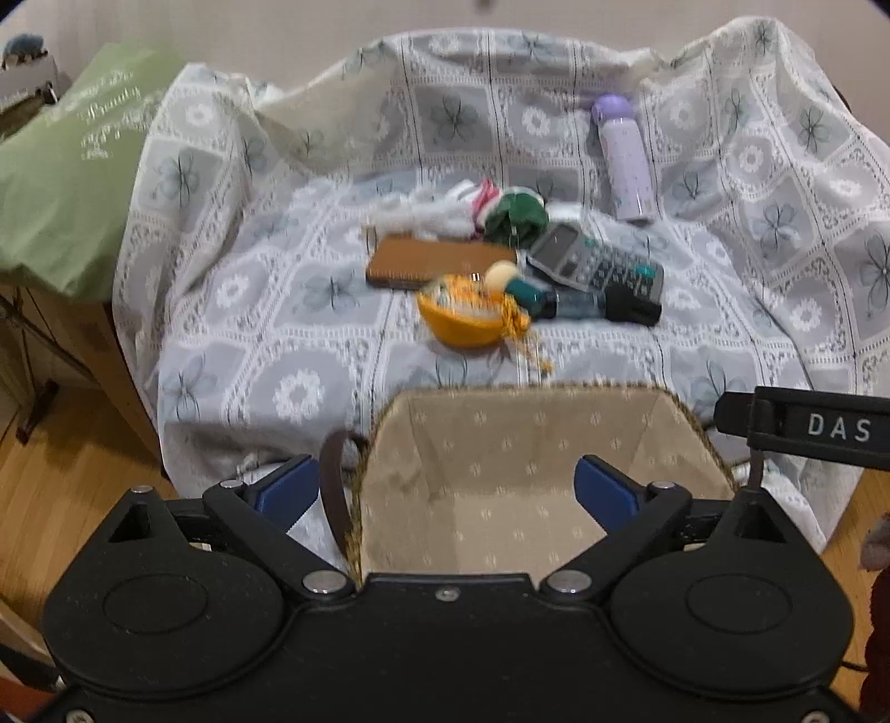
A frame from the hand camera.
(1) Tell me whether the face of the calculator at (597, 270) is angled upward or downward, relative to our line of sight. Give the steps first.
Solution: Normal (right, down, forward): [0.01, -0.68, -0.73]
Result: up
